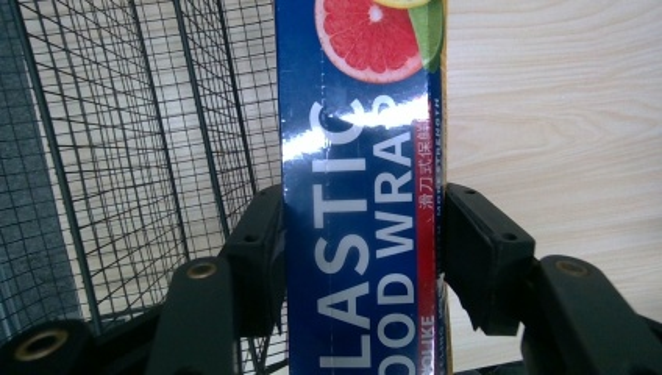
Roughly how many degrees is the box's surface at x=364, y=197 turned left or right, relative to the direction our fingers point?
left by 4 deg
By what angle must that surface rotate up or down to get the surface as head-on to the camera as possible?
turn it up by 4 deg
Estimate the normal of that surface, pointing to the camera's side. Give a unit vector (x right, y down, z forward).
(-0.06, 0.03, -1.00)
